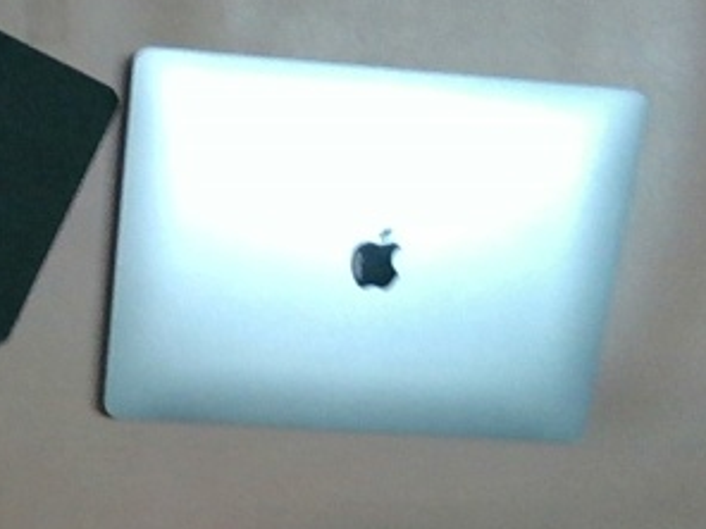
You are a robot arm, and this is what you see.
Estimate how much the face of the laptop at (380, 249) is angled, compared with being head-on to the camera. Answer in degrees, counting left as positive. -25
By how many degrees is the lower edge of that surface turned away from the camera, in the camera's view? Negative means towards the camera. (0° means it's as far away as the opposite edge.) 4
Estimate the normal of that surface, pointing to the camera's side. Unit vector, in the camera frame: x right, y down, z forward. [0.40, 0.08, -0.92]
